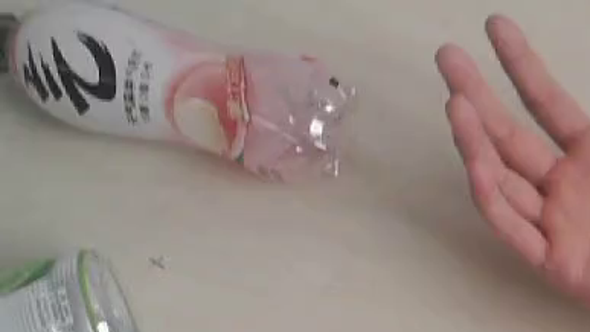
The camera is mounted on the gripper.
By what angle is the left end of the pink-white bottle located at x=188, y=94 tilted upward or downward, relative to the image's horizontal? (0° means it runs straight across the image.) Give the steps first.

Ends: left x=3, y=47; right x=345, y=135
Result: Up by 14 degrees

